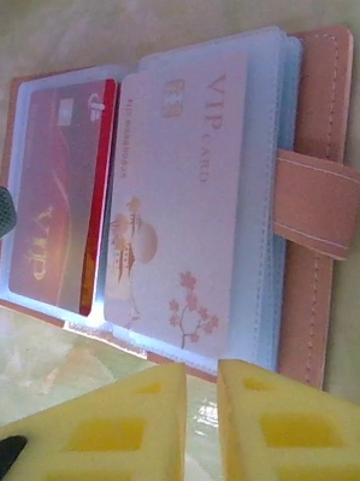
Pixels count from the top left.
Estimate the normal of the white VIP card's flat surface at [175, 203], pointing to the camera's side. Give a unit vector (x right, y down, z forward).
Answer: x=-0.68, y=-0.02, z=-0.74
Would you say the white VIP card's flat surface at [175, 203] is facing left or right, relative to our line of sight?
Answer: Left
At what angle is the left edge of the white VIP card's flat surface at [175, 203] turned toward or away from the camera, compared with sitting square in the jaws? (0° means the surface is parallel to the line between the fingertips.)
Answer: 40° away
